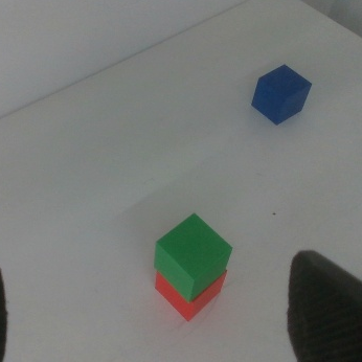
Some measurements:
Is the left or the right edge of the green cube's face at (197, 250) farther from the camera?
Right
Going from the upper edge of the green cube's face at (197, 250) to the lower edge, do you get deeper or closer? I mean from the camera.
Closer
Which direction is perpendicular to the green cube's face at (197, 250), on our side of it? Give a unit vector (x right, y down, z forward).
(0.13, -0.43, -0.90)
